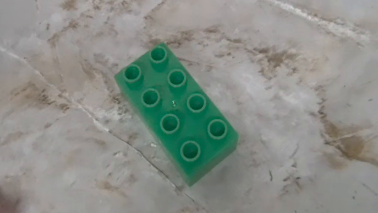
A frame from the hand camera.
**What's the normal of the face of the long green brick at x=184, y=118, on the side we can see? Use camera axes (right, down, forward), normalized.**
[-0.07, -0.41, -0.91]

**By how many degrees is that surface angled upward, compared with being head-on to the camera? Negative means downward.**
23

